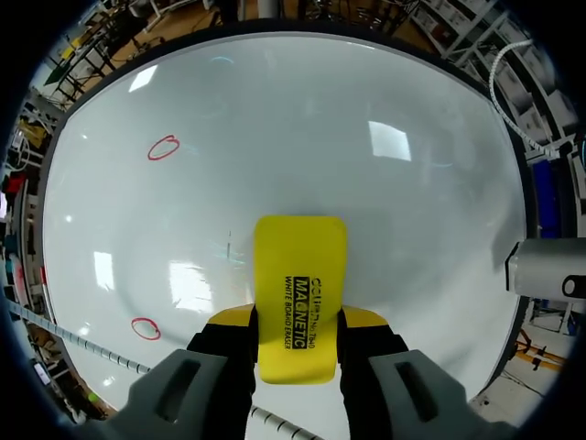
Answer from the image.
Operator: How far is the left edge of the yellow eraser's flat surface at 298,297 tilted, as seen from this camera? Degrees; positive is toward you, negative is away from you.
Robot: 2
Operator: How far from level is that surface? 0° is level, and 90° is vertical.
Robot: 3°
